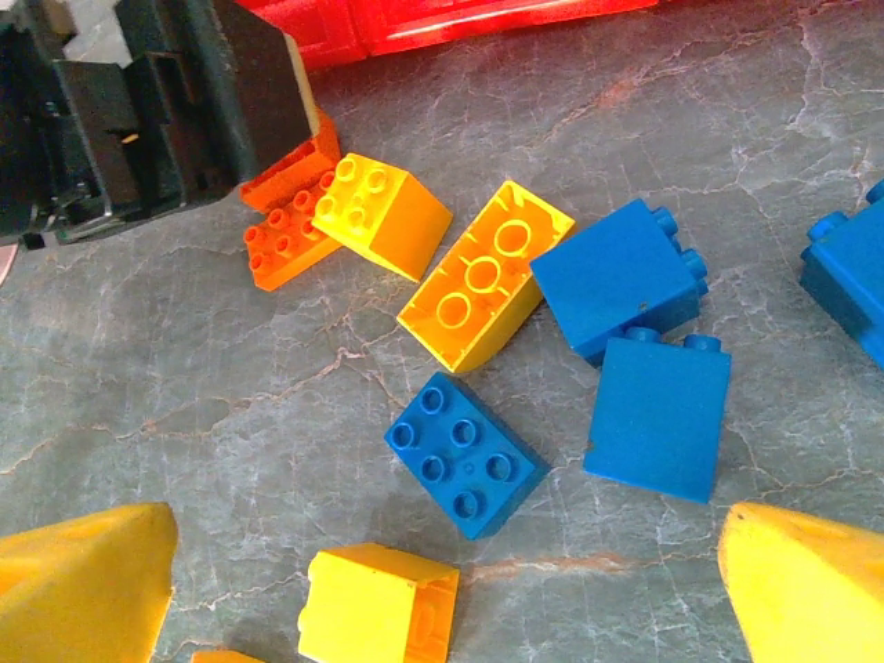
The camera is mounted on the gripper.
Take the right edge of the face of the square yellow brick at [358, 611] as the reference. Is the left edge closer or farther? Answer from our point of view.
farther

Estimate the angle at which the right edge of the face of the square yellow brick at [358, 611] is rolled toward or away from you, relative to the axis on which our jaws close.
26° toward

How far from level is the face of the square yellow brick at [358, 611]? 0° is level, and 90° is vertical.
0°

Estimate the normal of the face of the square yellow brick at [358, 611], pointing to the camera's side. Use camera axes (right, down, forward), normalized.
(-0.45, -0.23, -0.86)

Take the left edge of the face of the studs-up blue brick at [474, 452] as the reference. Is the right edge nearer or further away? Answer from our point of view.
nearer

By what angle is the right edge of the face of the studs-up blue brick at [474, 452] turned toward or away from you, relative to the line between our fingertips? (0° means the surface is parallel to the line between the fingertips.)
25° toward

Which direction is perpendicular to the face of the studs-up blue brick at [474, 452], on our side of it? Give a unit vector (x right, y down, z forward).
(-0.43, -0.24, -0.87)

